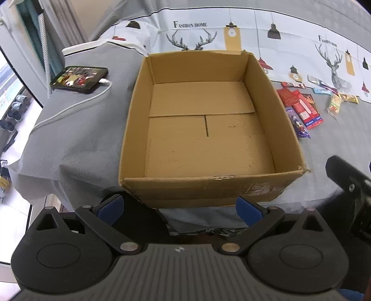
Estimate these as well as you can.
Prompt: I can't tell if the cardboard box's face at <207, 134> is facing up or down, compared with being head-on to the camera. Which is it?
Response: up

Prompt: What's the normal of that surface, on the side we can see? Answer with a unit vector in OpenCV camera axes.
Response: x=-0.05, y=-0.51, z=-0.86

